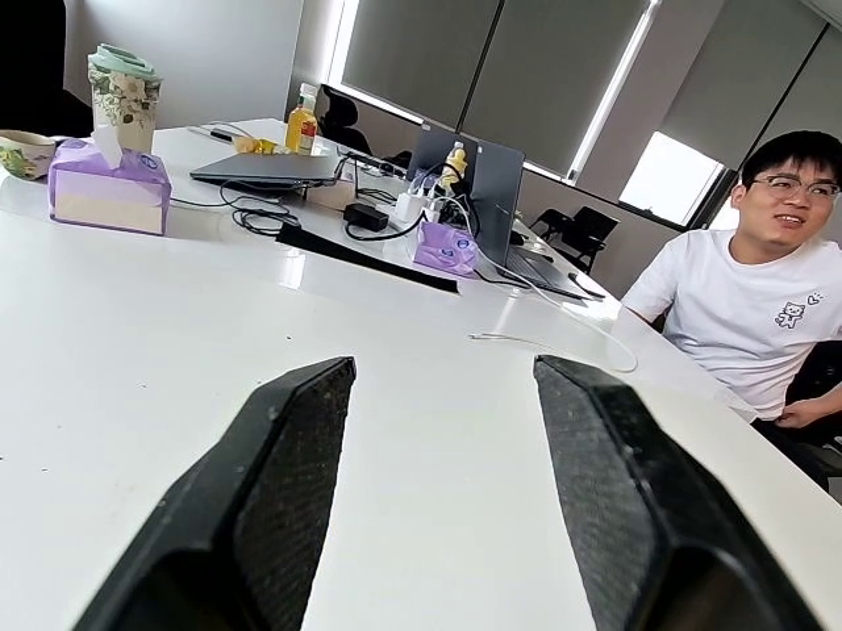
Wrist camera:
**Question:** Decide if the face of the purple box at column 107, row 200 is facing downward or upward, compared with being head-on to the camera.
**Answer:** Downward

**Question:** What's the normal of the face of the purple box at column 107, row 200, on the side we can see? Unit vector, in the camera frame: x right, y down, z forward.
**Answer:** x=0.49, y=0.40, z=-0.78

